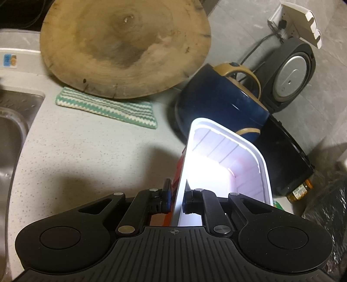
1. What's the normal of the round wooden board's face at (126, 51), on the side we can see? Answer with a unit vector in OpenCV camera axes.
(0.32, 0.47, -0.82)
